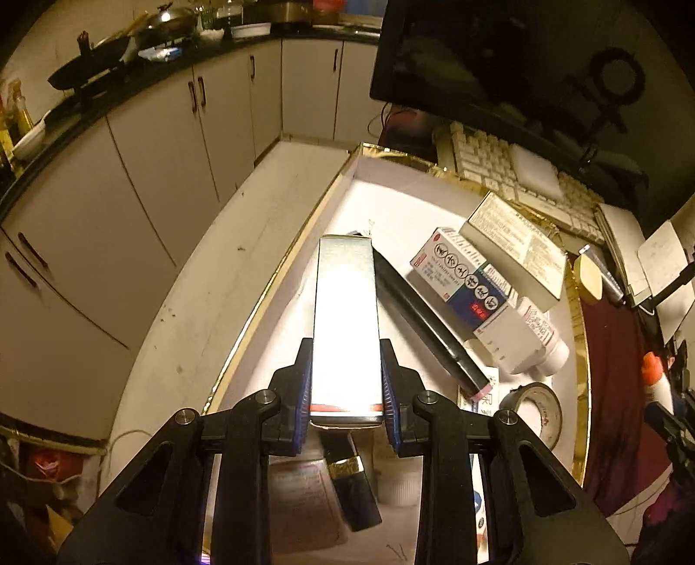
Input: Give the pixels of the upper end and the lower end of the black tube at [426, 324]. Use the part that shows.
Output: [368, 252] and [481, 397]
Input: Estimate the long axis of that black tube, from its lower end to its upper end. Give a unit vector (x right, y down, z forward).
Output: (-0.51, -0.71, 0.49)
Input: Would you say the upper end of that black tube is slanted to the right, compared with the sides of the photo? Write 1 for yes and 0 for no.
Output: 0
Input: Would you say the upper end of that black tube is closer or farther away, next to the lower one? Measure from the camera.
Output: Farther away
